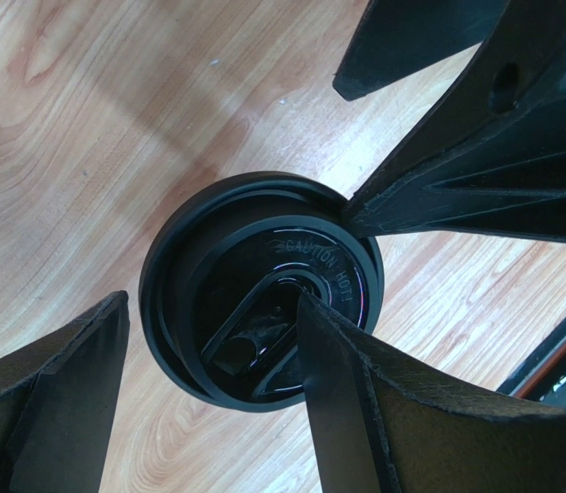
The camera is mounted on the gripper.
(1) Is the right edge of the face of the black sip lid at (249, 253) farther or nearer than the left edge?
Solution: Farther
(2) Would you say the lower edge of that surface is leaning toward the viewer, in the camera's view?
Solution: No
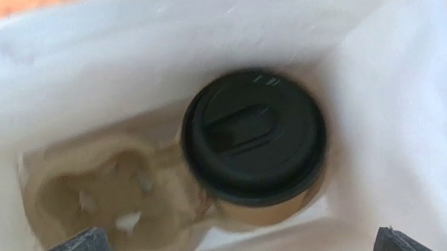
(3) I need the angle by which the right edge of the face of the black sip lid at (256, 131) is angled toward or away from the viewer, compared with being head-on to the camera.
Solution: Toward by 2°
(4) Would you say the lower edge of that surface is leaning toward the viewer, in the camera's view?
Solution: Yes
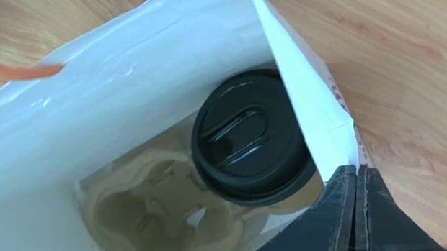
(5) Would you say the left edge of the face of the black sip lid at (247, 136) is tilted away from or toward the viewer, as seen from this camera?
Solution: Away
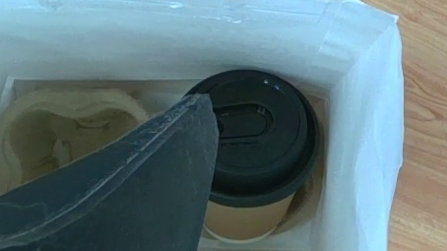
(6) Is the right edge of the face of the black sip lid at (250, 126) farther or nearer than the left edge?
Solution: Nearer
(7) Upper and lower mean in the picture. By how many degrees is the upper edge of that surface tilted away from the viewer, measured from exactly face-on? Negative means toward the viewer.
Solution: 21
